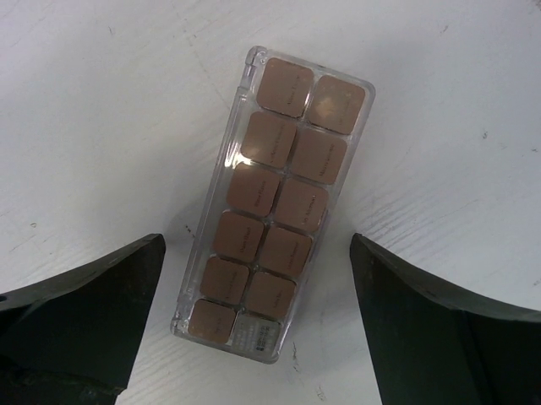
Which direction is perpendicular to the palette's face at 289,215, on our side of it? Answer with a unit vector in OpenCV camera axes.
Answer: x=-0.01, y=0.17, z=-0.99
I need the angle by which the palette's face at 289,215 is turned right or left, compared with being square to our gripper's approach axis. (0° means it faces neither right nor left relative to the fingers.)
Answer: Left by 1 degree.
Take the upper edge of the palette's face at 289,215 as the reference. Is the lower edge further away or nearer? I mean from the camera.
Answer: Further away.
